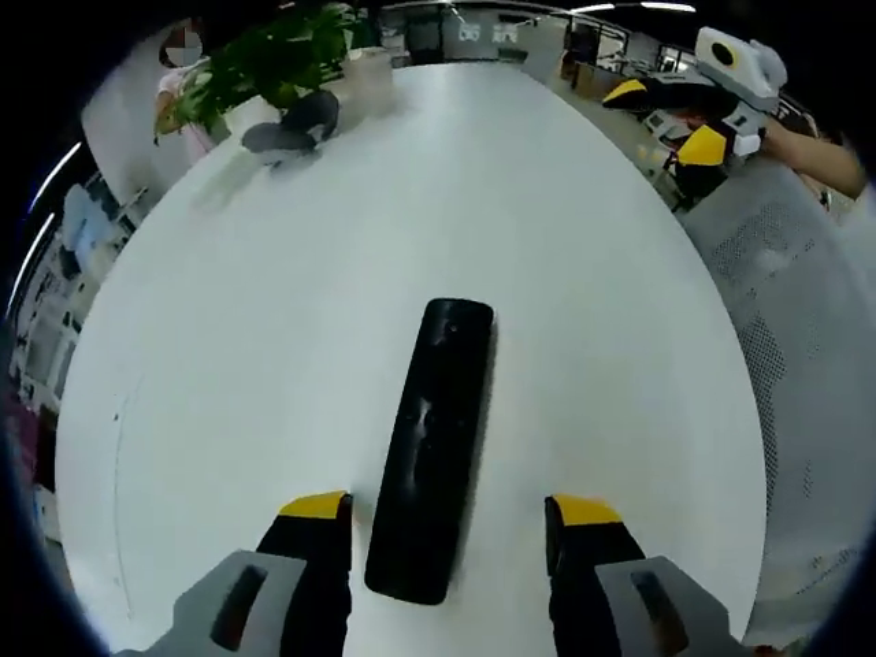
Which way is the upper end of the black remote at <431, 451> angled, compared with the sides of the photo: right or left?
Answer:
right
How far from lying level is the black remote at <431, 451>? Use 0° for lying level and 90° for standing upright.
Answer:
1°
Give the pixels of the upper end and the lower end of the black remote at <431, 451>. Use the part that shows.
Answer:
<460, 298> and <403, 600>
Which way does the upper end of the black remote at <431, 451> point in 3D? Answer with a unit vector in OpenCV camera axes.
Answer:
(0.19, -0.86, 0.47)
